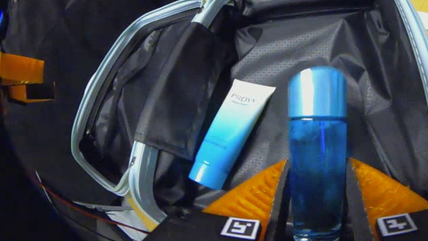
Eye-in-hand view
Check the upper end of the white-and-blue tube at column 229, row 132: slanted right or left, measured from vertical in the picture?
Right.
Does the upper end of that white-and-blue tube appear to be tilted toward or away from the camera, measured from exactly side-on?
Away.
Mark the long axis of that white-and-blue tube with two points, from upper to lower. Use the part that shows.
column 258, row 79 and column 204, row 186
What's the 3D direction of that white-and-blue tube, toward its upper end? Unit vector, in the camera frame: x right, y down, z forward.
(0.45, -0.83, 0.32)
